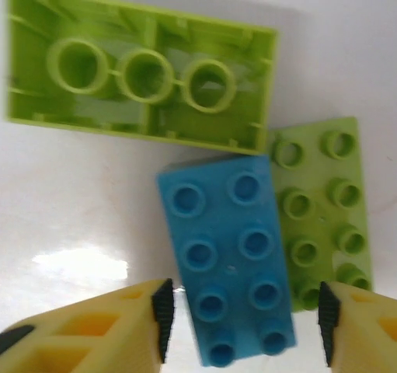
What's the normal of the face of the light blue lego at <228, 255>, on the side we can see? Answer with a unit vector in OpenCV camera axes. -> (-0.03, 0.18, -0.98)
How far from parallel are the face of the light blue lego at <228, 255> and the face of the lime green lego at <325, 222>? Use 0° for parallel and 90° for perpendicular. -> 2 degrees
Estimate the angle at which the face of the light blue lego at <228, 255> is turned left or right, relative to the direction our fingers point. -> right by 7 degrees
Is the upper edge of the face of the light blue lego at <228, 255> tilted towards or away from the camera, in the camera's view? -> towards the camera
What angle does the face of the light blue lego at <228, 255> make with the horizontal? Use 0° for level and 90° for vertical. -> 1 degree
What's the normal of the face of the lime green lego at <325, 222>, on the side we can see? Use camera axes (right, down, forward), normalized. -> (-0.03, 0.15, -0.99)
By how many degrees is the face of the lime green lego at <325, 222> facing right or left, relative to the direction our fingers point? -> right by 7 degrees
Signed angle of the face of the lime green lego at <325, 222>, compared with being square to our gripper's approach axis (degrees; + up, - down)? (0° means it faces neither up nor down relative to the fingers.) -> 18
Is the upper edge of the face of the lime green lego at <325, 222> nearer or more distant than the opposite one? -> nearer
